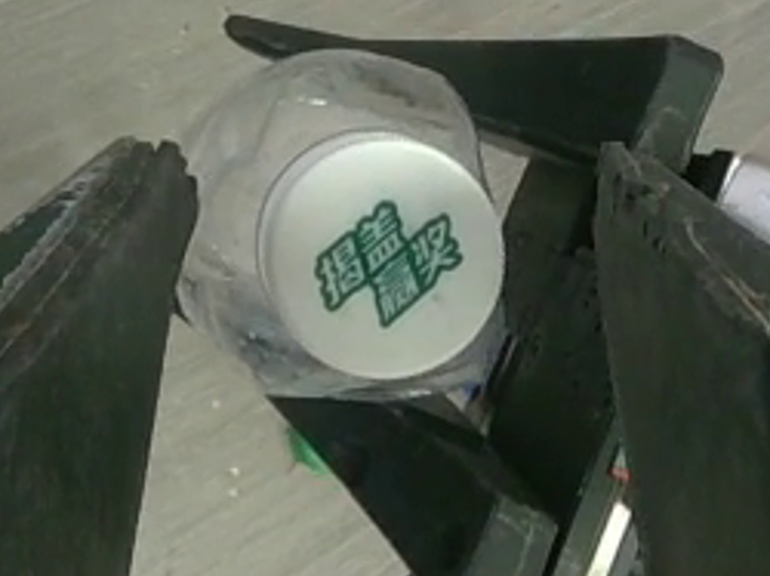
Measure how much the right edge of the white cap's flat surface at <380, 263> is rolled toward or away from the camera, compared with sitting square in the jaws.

8 deg away

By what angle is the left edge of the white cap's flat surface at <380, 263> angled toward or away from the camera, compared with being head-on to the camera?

8 deg toward

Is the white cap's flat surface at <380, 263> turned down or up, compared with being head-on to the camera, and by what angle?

8 deg down

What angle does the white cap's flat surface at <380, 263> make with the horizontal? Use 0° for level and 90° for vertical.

23 deg

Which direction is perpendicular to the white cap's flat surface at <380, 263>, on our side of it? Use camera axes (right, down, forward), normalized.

[0.13, 0.15, -0.98]

